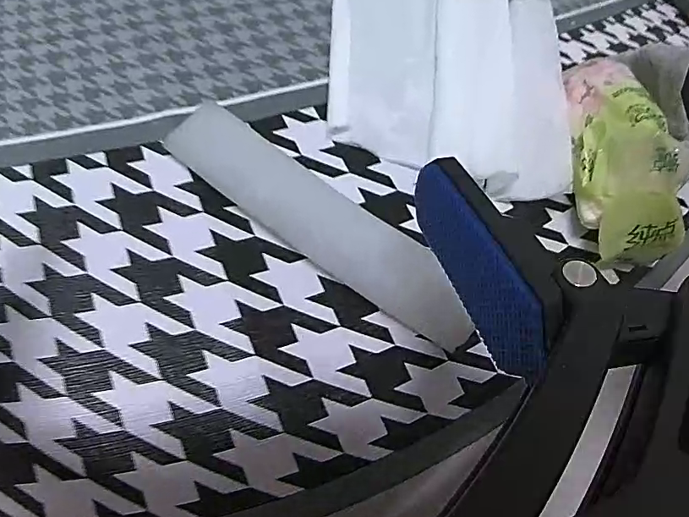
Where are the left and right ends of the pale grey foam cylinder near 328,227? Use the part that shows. 183,117 and 474,328
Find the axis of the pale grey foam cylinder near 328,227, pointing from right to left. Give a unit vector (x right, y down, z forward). (-0.80, -0.60, 0.02)
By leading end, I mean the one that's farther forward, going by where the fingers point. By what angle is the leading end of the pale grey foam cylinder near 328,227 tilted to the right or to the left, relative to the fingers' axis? 49° left.
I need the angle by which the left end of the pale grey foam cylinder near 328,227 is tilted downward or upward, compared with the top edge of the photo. 36° up.
